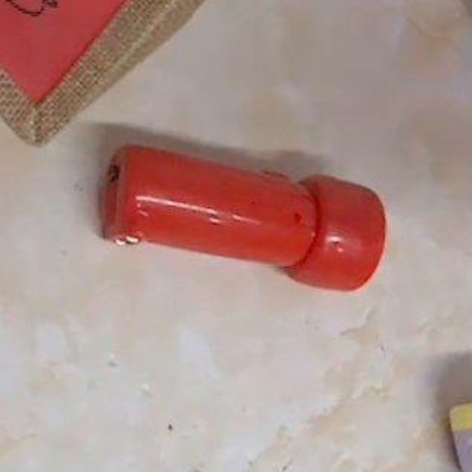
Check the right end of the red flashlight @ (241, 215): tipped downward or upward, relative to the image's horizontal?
Down
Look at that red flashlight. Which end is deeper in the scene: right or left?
Right
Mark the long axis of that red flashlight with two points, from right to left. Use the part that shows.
(382, 250) and (103, 180)
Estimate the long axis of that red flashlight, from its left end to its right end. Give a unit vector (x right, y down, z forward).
x=0.86, y=0.20, z=0.46
